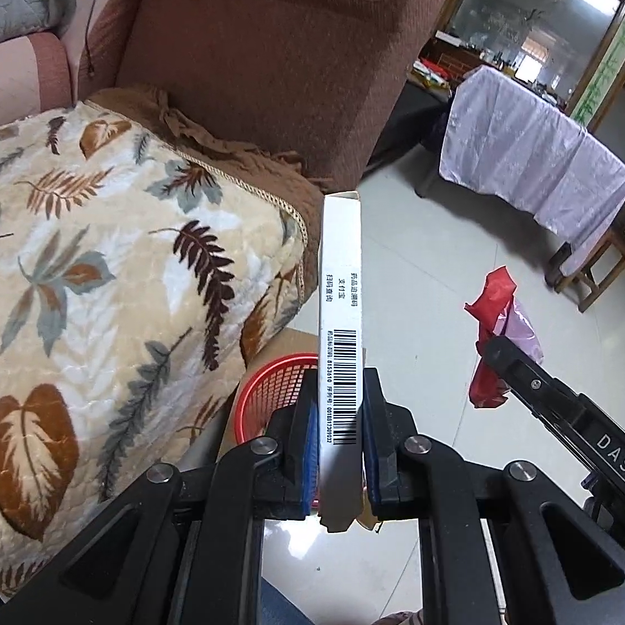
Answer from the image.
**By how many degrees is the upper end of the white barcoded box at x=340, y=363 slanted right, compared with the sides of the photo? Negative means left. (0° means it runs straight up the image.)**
0

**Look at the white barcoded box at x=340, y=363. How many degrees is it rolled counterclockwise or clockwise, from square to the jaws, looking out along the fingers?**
0°

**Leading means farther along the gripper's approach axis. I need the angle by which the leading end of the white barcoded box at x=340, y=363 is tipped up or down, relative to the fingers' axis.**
up by 58°

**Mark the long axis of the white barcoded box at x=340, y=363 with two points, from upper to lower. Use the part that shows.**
x=341, y=191 and x=339, y=532

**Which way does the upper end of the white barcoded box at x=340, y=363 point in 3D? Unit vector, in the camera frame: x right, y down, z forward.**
x=0.03, y=-0.97, z=0.23

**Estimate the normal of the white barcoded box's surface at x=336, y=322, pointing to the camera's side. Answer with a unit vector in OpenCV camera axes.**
x=0.05, y=-0.24, z=-0.97

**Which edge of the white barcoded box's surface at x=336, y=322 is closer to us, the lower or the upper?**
the lower edge

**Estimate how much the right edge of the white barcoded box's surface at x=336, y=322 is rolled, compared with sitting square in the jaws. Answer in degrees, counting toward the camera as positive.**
-7

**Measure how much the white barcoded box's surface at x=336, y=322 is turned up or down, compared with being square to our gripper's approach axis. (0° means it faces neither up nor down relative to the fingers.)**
up by 33°

